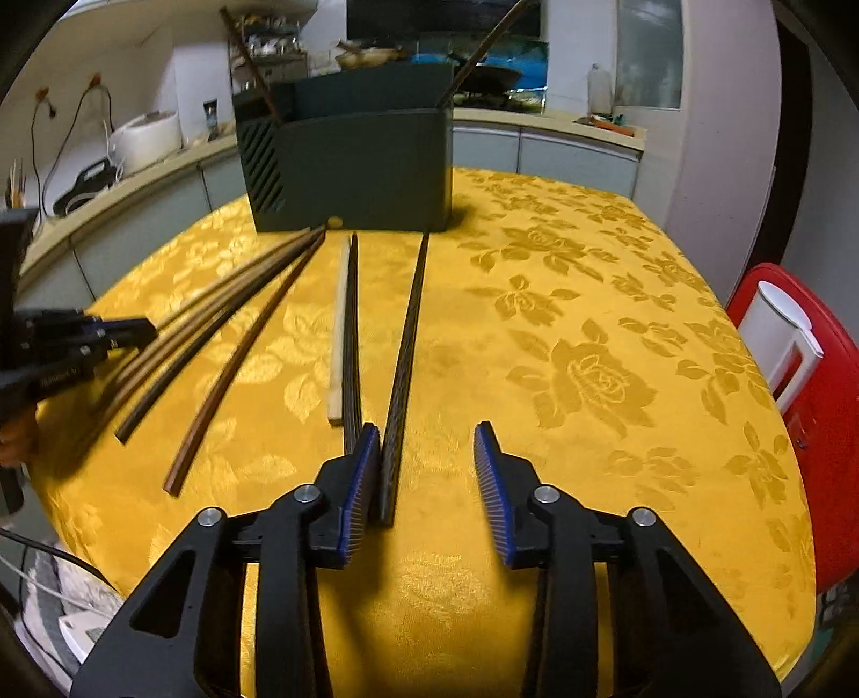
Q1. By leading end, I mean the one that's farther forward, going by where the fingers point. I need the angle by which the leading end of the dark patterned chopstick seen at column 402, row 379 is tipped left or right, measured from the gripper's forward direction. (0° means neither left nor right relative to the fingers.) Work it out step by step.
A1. Ends: upper column 425, row 233; lower column 382, row 525
Axis, lower to upper (right, down, forward): [0.05, -0.67, 0.74]
Fingers: [-0.01, -0.25, 0.97]
Result: Right by 4 deg

